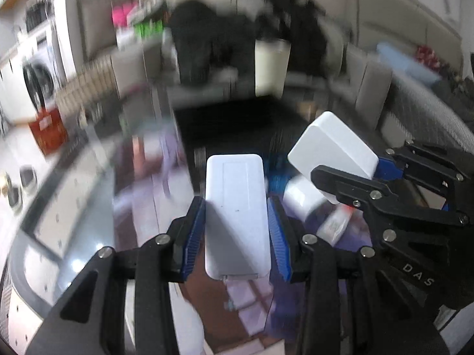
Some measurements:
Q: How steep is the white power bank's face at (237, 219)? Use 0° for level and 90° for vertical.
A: 20 degrees.
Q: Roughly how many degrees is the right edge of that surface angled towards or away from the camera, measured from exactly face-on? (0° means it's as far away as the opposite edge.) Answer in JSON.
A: {"direction": "away", "degrees": 1}
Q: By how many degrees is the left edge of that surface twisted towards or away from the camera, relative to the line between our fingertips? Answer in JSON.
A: {"direction": "none", "degrees": 0}
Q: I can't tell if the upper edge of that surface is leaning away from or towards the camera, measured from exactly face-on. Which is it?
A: Away.
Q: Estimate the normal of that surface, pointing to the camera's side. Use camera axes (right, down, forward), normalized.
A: [0.01, -0.39, -0.92]
